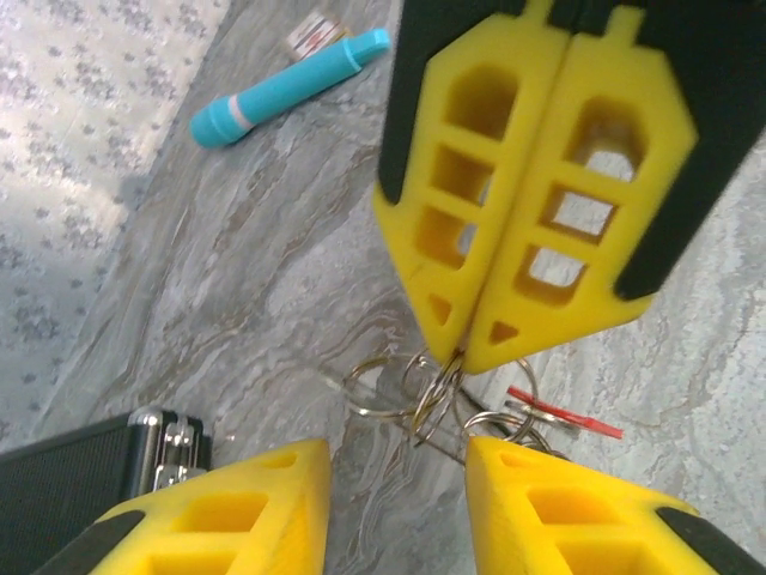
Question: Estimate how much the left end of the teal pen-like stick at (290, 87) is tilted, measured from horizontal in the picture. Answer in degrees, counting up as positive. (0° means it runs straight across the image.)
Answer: -28

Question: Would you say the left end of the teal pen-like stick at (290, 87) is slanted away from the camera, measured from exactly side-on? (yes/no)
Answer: Yes

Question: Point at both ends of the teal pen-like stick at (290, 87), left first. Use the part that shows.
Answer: (194, 138) and (388, 36)

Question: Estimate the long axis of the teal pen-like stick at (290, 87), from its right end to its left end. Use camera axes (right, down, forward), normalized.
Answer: [-0.89, 0.28, 0.37]

